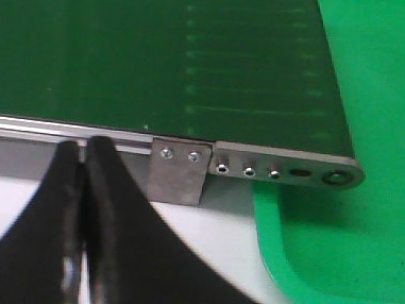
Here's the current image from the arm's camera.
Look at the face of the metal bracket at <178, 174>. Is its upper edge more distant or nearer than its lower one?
Nearer
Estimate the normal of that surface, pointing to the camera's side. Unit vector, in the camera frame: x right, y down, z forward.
x=0.00, y=0.84, z=-0.54
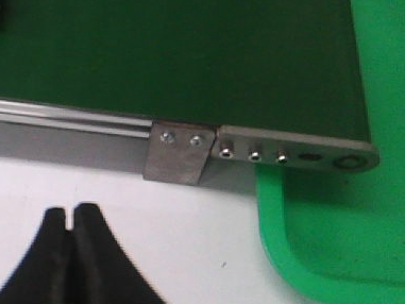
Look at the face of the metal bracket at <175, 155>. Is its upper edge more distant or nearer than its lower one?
Nearer
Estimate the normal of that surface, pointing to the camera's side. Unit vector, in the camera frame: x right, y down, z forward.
x=-0.01, y=0.88, z=-0.47
